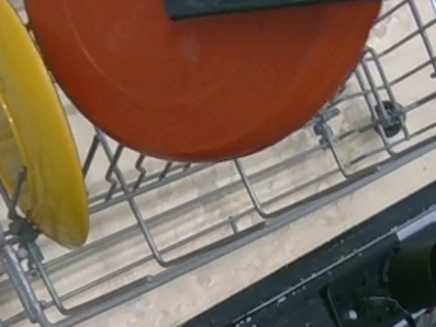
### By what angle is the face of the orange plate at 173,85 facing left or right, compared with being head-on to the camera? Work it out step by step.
Normal (right, down, forward): [-0.46, 0.20, -0.87]
Result: left by 31°

